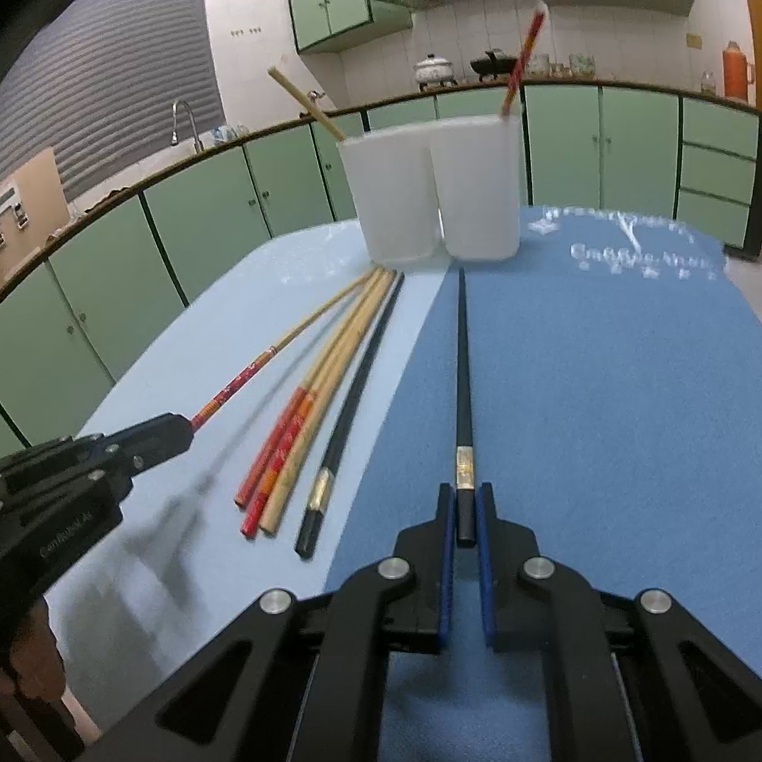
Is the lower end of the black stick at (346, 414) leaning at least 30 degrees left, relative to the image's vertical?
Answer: no
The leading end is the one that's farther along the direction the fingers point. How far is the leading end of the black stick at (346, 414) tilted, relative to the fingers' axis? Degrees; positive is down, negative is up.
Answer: -29
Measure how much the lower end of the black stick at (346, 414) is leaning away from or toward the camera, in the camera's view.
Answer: 49 degrees toward the camera
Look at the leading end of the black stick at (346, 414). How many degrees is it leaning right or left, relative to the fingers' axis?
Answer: 3 degrees right
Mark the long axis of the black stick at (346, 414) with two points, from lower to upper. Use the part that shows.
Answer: (301, 558) and (403, 274)
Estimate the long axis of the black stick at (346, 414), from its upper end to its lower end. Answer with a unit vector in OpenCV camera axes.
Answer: x=-0.21, y=0.65, z=-0.74
